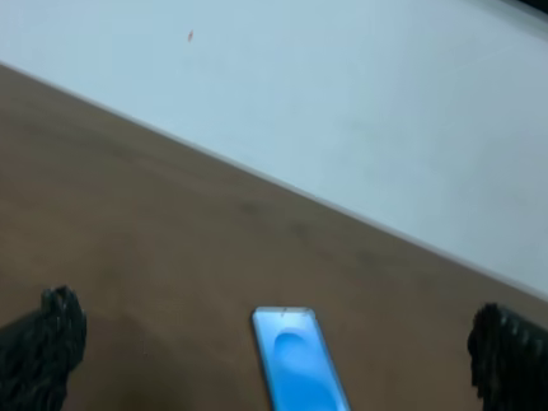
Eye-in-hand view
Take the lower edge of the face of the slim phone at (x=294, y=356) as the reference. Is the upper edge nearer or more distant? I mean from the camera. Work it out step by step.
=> Normal (right, down, forward): (0.34, -0.76, -0.56)
Result: more distant
